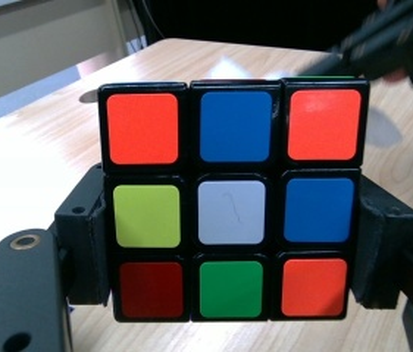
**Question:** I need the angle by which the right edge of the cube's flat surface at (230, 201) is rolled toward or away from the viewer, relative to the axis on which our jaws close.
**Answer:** Toward the viewer by 2°.

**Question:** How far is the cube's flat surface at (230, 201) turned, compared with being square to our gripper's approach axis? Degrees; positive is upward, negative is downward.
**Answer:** 7

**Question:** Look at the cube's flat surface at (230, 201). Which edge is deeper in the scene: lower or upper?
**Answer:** The lower edge.

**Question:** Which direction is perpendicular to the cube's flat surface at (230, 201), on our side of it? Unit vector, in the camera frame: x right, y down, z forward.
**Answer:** (0.03, 0.18, -0.98)

